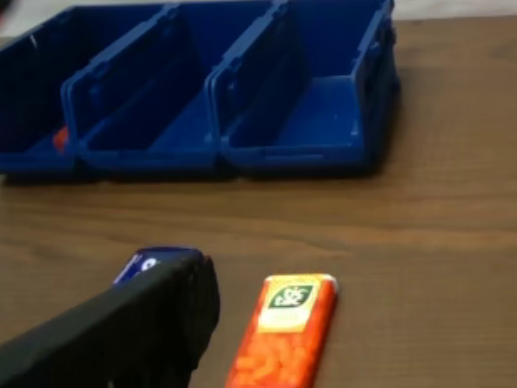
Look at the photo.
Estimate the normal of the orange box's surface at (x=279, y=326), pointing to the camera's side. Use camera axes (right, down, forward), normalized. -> (-0.31, -0.74, -0.60)
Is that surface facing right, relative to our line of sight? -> nope
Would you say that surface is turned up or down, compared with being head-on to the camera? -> up
